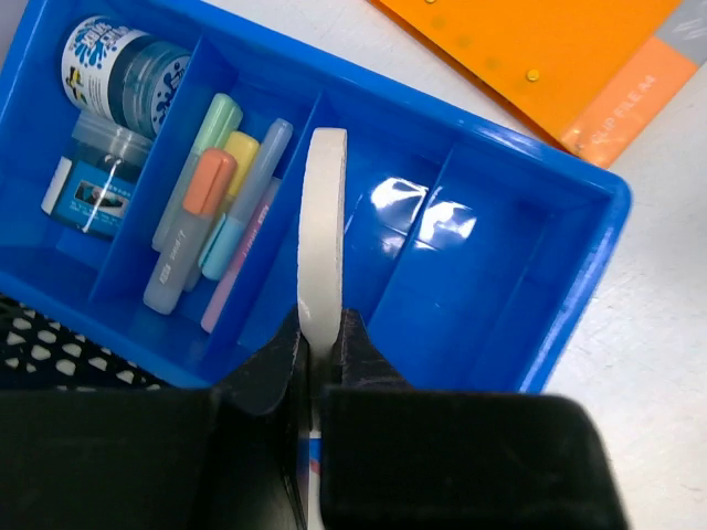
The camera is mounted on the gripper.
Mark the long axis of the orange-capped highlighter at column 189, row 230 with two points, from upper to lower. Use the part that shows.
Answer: column 224, row 151 and column 154, row 311
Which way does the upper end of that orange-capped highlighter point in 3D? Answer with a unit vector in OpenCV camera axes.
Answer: x=0.45, y=-0.88, z=-0.14
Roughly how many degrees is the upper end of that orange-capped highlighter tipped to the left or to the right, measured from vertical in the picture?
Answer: To the right by 24°
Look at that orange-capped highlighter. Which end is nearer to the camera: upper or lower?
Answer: The upper end
